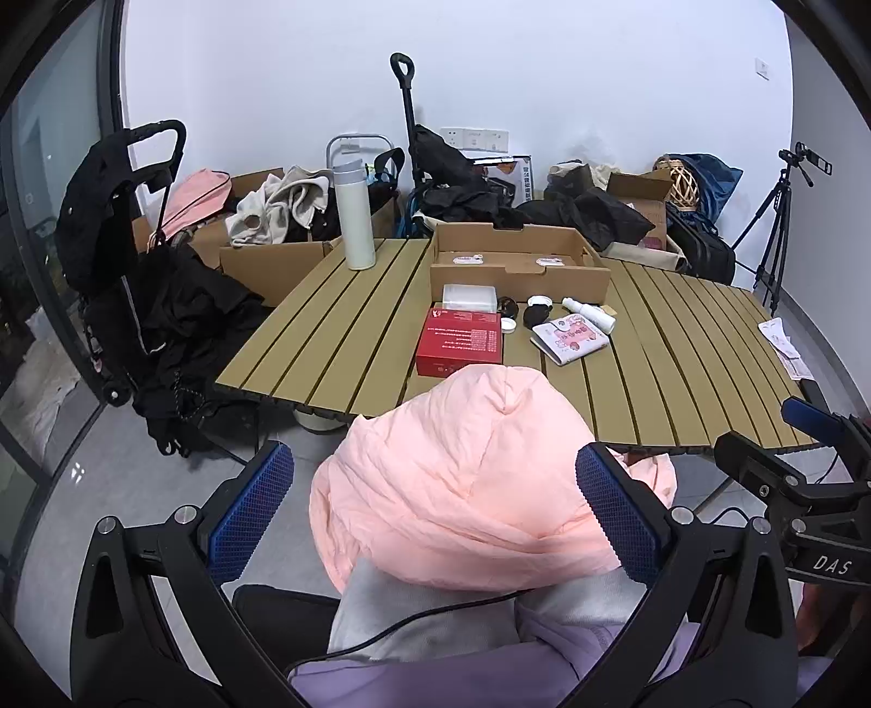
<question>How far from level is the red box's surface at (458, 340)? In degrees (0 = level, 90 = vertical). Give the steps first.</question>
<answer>Normal (right, down, forward): x=-0.03, y=-0.73, z=-0.68
Up: x=-0.02, y=-0.74, z=-0.67
Result: 1 deg.</answer>
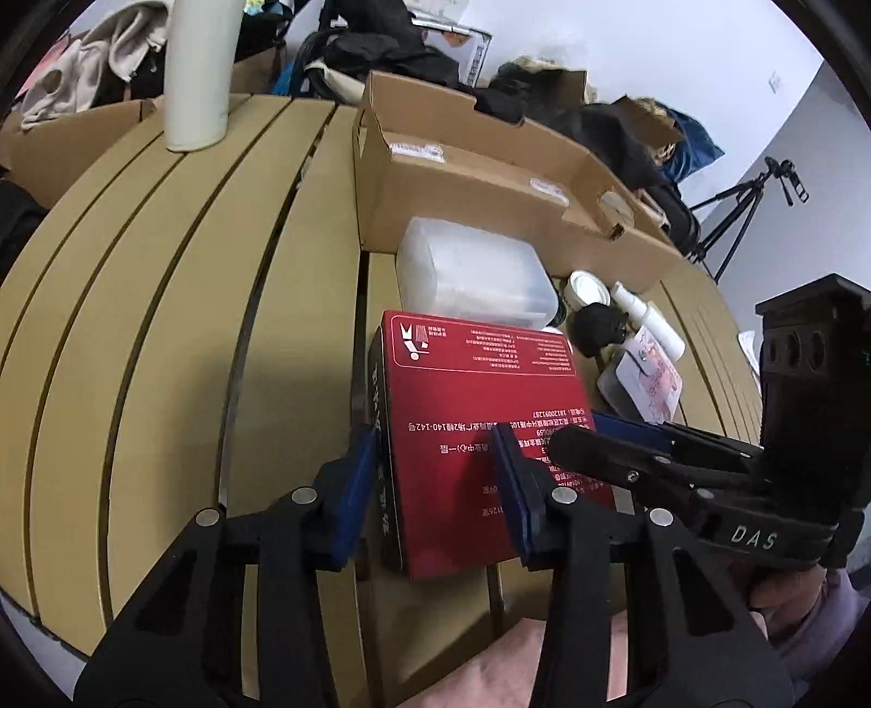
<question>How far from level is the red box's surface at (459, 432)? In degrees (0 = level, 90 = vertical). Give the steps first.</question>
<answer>Normal (right, down, forward): x=0.36, y=-0.49, z=-0.79
Up: x=0.37, y=-0.49, z=-0.79
Result: 1 deg.</answer>
